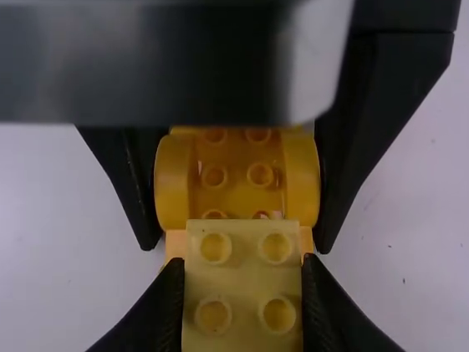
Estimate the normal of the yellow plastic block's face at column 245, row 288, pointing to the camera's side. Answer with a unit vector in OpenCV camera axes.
(0.04, -0.31, -0.95)

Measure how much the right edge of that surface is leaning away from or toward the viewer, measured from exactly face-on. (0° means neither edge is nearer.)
4° away

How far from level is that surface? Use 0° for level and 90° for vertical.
7°

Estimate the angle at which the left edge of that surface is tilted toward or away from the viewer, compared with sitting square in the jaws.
4° toward

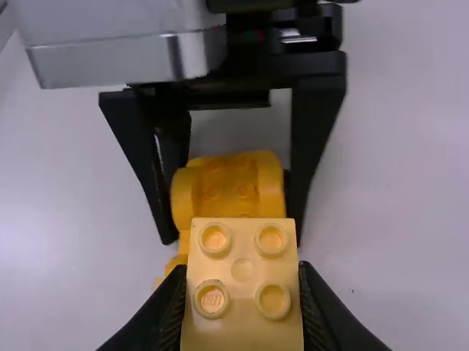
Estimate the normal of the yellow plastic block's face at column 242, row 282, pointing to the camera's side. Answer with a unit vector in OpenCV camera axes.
(-0.04, -0.45, -0.89)

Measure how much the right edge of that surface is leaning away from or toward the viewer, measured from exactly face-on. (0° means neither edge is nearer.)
1° toward

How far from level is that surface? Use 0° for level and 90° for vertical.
6°

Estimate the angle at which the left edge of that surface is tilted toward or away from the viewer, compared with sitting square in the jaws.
1° away

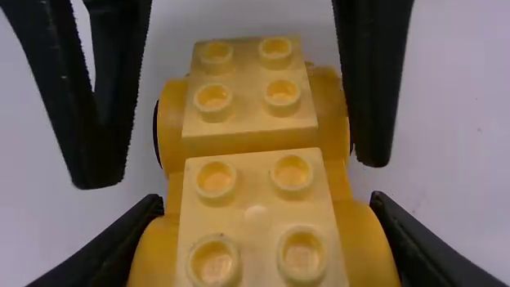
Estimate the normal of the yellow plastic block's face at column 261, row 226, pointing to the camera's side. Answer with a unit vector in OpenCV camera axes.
(-0.12, -0.50, -0.86)

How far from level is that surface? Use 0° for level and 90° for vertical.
3°

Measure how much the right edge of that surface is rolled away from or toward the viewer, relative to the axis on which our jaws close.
5° toward

